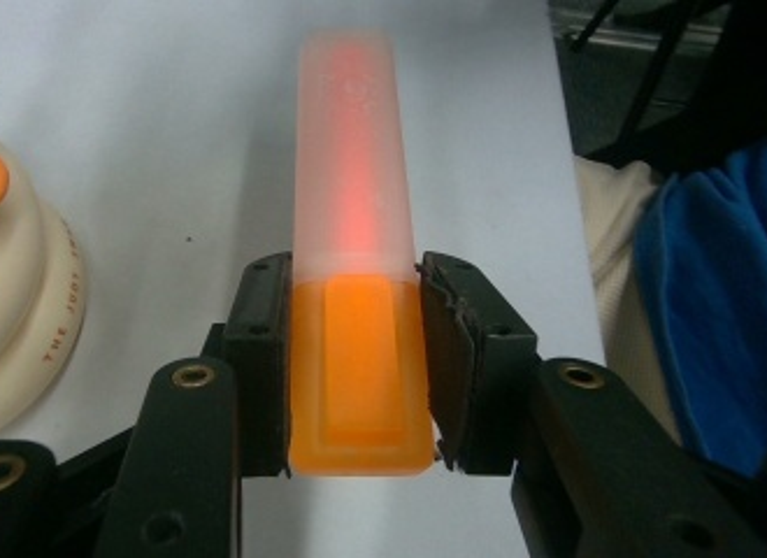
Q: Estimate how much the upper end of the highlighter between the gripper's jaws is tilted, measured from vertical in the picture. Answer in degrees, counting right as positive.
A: -1
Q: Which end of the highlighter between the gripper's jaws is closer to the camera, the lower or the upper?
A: lower
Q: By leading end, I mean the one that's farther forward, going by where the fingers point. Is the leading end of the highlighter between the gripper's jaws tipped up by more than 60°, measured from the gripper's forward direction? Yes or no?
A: no
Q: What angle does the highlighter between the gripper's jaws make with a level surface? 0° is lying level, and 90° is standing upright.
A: 3°
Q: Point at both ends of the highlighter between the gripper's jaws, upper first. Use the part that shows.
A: (352, 31) and (357, 474)
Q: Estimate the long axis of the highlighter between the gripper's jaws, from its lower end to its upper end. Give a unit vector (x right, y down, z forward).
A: (-0.04, -0.88, 0.47)
